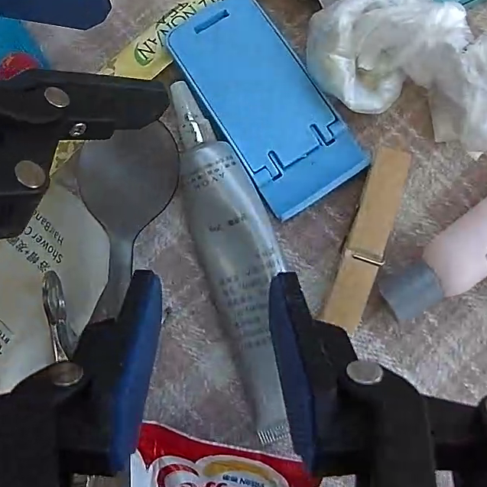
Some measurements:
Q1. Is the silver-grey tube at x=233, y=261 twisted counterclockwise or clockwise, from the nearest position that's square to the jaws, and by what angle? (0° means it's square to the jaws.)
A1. CCW by 15 degrees

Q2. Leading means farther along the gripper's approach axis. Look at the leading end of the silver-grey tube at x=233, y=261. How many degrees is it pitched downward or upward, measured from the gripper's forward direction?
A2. up by 64 degrees

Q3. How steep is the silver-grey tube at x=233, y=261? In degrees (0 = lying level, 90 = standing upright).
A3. 6 degrees

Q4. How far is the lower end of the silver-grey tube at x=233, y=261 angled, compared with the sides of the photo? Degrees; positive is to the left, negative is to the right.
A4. -14

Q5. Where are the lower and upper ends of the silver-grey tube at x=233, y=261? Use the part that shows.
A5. x=278, y=441 and x=189, y=79

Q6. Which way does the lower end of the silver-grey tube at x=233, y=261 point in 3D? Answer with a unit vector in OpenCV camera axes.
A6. (0.24, 0.97, -0.01)

